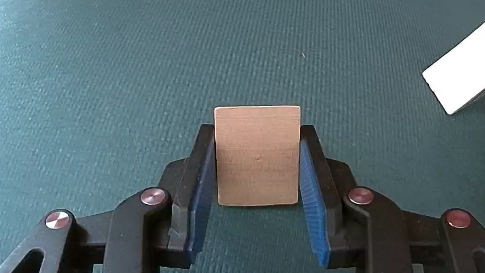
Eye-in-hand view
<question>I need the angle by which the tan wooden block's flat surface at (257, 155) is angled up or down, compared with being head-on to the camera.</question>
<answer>22 deg down</answer>
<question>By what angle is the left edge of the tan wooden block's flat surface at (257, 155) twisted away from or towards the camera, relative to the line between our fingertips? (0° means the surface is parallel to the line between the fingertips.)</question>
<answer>0 deg</answer>
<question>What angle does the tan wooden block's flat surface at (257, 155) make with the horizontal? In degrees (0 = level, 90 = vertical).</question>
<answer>44 deg</answer>
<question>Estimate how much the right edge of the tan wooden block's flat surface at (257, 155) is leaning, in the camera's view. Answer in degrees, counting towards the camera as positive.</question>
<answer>0</answer>
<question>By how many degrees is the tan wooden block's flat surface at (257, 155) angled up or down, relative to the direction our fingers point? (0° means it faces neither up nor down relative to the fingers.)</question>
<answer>11 deg up</answer>
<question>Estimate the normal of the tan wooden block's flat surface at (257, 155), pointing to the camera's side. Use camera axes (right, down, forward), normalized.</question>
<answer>[-0.05, 0.33, -0.94]</answer>
